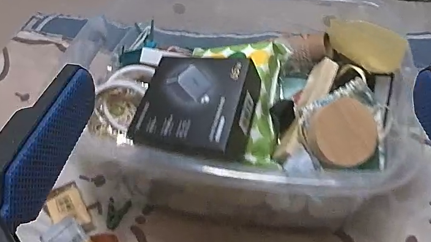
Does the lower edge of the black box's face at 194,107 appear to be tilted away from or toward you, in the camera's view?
toward
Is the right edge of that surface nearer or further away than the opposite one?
nearer
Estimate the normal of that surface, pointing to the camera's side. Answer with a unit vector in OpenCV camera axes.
(-0.32, -0.50, -0.81)
